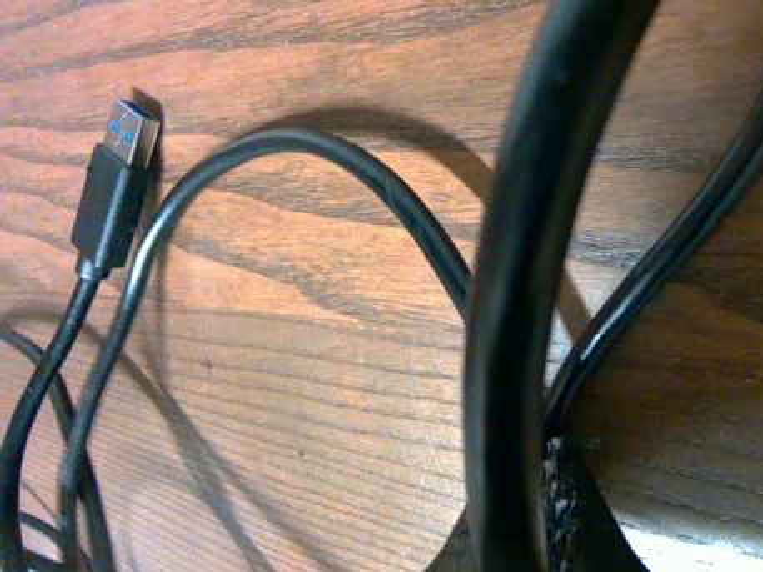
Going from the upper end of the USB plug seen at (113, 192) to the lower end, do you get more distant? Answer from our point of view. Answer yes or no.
yes
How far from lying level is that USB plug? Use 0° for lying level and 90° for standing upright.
8°
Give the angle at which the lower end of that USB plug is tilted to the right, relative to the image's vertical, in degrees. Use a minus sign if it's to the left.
-13
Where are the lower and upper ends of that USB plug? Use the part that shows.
(93, 280) and (134, 103)
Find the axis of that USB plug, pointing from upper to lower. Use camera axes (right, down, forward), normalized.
x=-0.37, y=0.81, z=0.45
